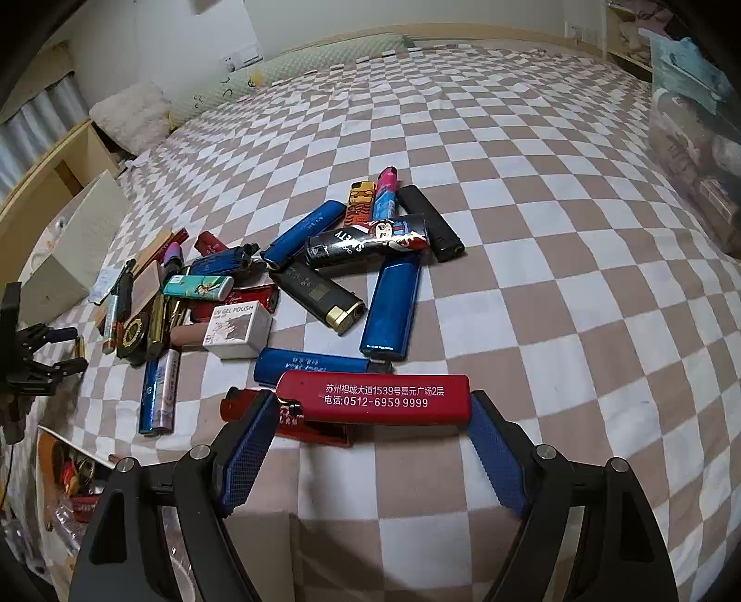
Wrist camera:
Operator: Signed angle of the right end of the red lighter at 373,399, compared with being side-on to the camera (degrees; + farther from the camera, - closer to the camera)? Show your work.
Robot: Ends: right 471,402; left 275,390
Axis, left to right (right, down, forward): x=1.00, y=0.04, z=-0.06
Result: -2
